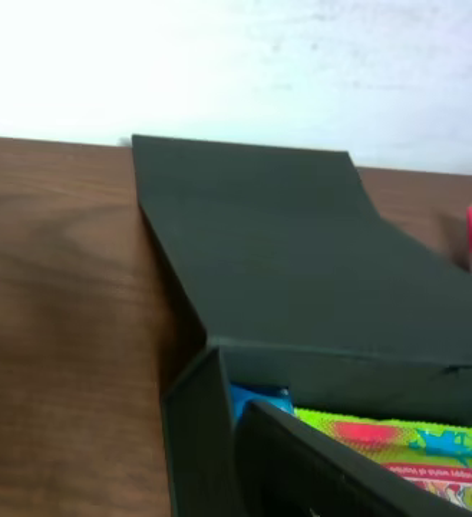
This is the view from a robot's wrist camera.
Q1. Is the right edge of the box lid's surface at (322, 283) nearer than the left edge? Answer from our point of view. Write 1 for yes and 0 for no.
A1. 0

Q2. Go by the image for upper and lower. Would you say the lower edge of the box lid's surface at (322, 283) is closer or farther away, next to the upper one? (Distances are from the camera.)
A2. closer

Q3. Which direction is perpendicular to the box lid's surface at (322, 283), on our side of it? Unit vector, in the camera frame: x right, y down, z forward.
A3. [0.27, -0.88, -0.40]

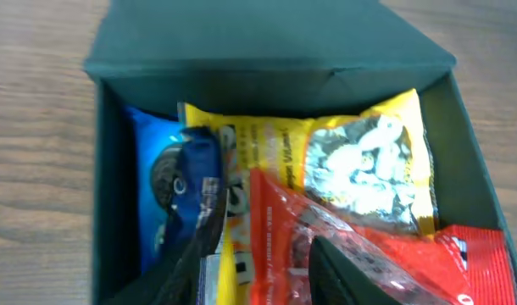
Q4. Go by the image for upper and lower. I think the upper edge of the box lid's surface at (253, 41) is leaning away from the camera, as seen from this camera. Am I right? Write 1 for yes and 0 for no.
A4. 1

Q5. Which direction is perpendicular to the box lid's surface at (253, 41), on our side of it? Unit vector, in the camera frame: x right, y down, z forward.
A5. [0.12, -0.64, -0.76]

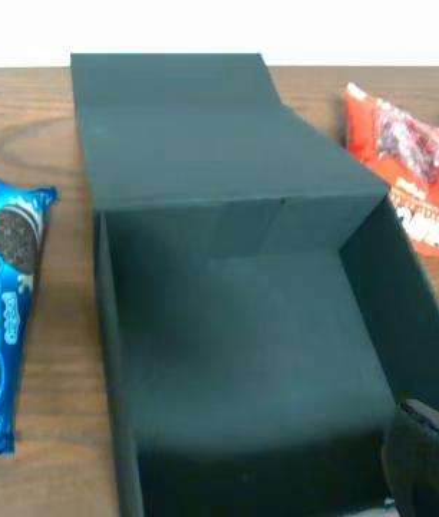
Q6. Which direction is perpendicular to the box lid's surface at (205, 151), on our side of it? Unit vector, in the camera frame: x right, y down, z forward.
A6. [0.12, -0.82, -0.56]

